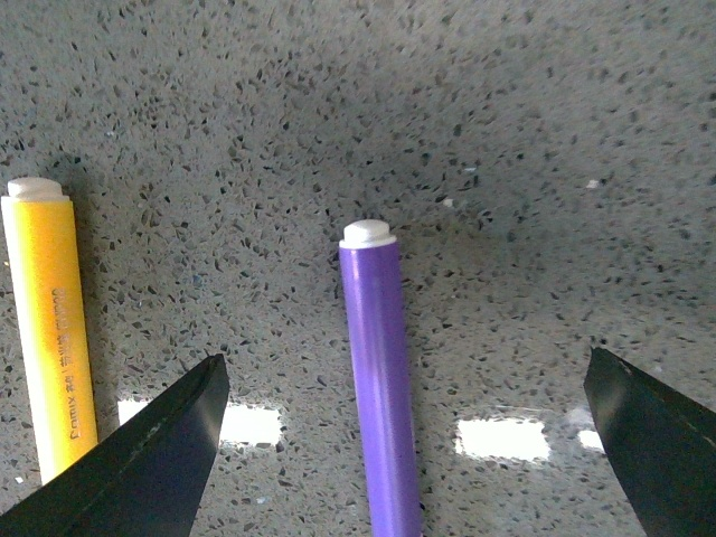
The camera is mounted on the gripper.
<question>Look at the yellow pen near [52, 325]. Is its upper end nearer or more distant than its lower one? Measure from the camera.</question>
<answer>Nearer.</answer>
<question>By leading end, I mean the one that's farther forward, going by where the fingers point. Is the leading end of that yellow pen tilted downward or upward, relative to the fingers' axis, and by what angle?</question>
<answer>Upward by 71°.</answer>
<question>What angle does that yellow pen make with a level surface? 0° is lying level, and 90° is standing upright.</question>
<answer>0°.</answer>
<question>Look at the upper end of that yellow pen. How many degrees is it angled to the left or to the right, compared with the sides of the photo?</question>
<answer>To the left by 6°.</answer>
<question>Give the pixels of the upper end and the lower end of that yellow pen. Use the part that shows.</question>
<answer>[36, 178] and [68, 475]</answer>
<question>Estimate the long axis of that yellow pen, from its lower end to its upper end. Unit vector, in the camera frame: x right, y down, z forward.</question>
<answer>x=0.02, y=-0.98, z=-0.17</answer>
